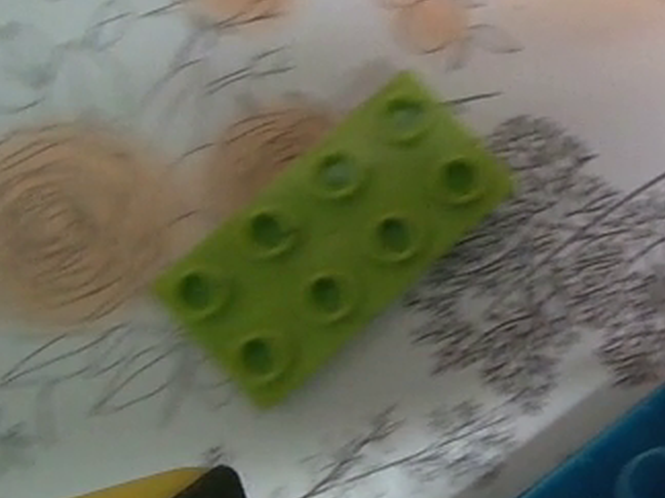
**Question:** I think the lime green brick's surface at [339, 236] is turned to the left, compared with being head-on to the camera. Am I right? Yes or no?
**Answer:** Yes.

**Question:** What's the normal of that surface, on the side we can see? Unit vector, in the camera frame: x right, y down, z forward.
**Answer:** (-0.15, -0.04, -0.99)

